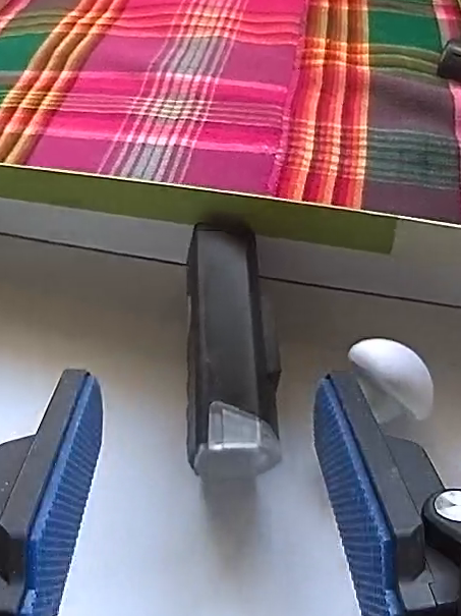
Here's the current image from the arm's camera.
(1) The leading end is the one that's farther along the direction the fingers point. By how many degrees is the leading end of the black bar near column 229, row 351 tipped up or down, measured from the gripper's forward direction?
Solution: 36° up
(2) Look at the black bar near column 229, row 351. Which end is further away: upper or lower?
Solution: Upper
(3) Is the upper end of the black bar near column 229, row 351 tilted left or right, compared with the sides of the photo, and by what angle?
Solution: 3° left
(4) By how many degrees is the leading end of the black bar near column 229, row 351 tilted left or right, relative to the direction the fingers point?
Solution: 2° left
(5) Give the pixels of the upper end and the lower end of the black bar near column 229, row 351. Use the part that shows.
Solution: column 221, row 222 and column 236, row 479
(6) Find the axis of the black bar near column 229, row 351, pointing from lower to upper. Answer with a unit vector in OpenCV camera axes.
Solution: x=-0.05, y=-0.84, z=0.54
